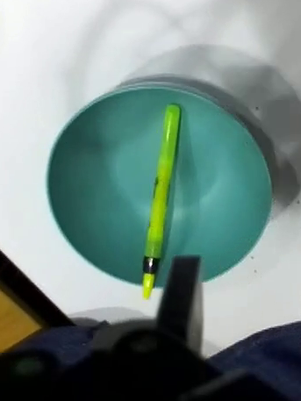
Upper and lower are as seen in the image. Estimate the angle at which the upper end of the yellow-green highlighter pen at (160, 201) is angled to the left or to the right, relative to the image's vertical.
To the right by 9°

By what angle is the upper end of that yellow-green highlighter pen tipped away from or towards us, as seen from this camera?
Towards us by 2°

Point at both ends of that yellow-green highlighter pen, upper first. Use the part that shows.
(175, 104) and (145, 298)

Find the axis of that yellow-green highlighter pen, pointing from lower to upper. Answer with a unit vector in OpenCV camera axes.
(0.15, -0.99, -0.04)

